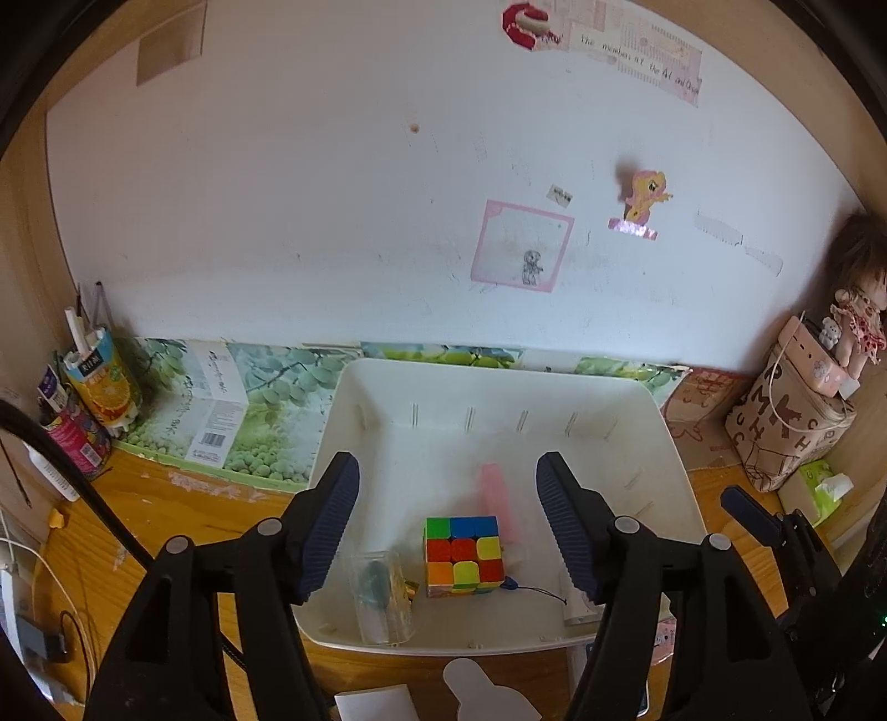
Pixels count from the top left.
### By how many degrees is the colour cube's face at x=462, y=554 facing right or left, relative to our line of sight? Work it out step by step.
Normal (right, down, forward): (0.09, -0.75, -0.65)
Result: 8 degrees right.

